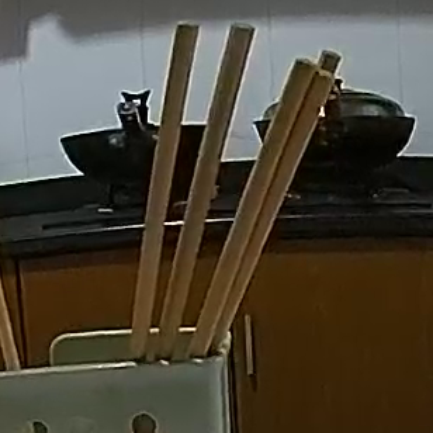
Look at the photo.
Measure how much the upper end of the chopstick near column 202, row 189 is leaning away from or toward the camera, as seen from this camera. 20° toward.
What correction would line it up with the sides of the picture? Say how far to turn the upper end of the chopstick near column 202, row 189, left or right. Turn it 14° left.
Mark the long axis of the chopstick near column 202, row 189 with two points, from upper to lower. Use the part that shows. column 244, row 24 and column 163, row 357
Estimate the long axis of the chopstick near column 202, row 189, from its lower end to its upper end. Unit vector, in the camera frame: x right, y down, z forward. x=0.22, y=-0.91, z=-0.36
